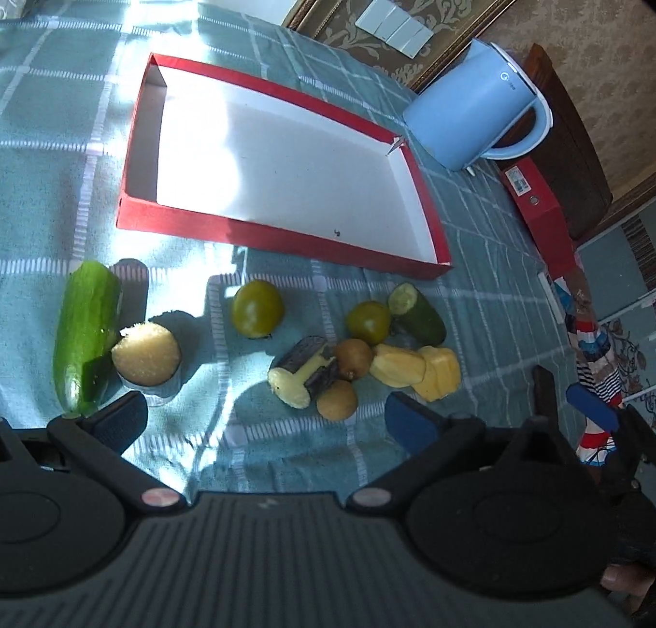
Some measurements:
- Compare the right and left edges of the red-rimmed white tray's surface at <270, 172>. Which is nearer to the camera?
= The left edge.
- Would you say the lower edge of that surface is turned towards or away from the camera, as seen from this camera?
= Towards the camera.
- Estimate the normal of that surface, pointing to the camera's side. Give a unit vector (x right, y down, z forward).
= [0.59, -0.34, -0.74]
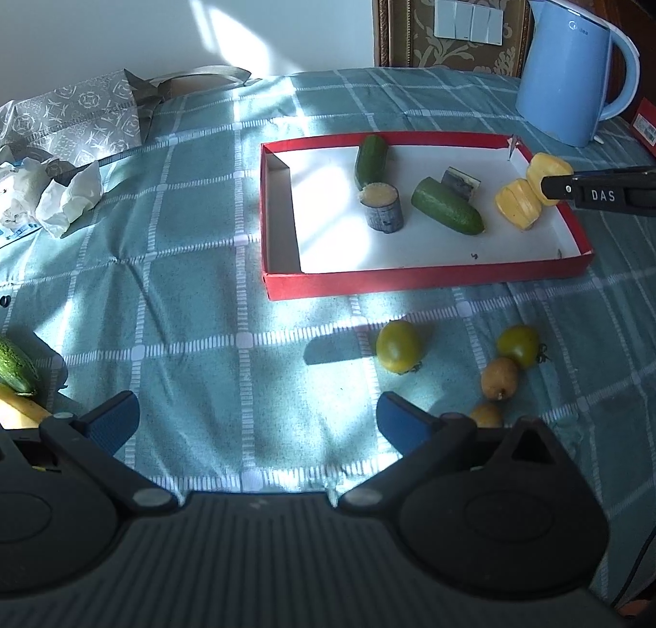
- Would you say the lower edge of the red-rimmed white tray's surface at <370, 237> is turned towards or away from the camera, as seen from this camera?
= Towards the camera.
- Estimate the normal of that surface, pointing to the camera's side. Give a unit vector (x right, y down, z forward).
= [0.01, -0.50, -0.87]
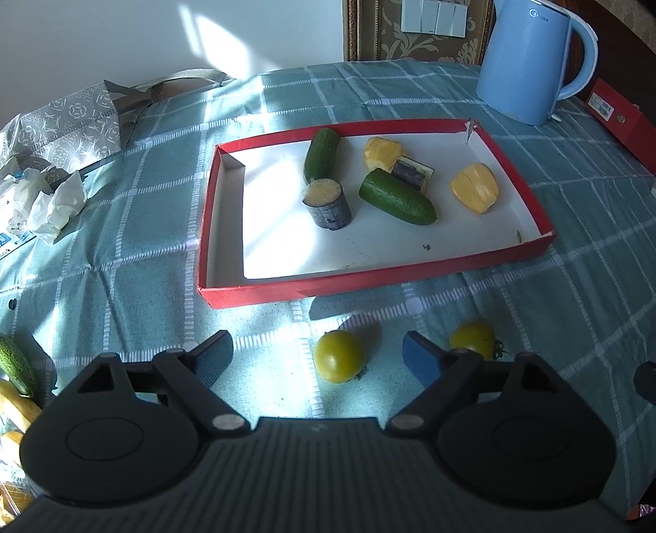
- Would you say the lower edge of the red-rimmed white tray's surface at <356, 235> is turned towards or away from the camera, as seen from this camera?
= Towards the camera.
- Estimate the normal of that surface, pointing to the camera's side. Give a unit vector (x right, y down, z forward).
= [-0.02, -0.52, -0.86]
